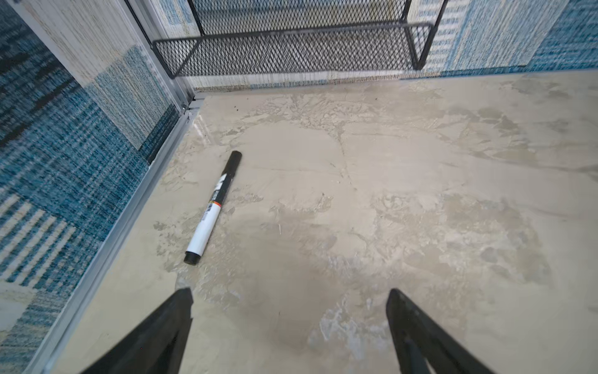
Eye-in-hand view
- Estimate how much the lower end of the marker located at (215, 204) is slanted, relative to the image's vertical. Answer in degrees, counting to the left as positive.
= 23
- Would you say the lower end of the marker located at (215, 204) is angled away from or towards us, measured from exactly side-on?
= towards us
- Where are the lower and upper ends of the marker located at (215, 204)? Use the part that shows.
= (189, 264) and (238, 151)
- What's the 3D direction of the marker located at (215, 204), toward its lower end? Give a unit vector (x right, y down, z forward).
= (-0.16, 0.80, -0.57)
